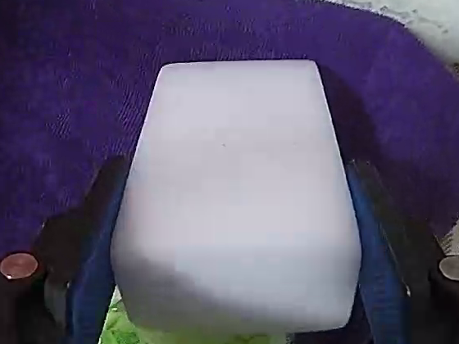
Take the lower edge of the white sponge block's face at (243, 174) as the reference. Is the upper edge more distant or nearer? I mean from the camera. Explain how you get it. Normal (right, down, forward): x=-0.06, y=-0.69, z=-0.72
Result: more distant
